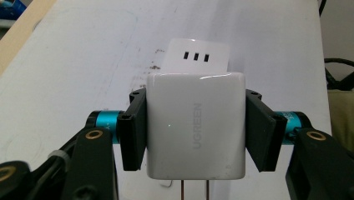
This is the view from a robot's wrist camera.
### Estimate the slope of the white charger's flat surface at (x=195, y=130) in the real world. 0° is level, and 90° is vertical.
27°

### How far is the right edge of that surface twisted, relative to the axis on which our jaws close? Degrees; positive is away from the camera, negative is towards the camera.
-3

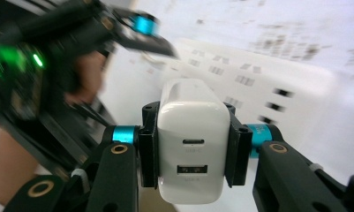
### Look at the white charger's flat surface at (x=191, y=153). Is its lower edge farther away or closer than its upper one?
Farther away

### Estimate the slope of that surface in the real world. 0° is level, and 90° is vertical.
57°

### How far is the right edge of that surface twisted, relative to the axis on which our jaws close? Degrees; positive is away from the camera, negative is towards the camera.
-1

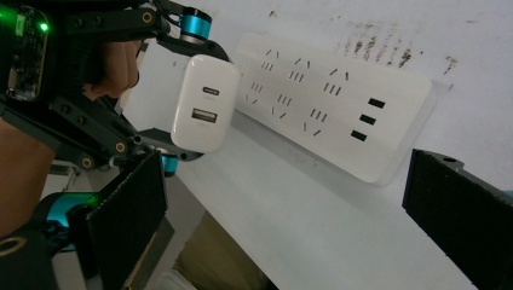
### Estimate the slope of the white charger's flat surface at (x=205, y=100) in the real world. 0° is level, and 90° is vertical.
57°

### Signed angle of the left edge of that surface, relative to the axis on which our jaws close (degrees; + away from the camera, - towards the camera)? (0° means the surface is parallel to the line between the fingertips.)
-12

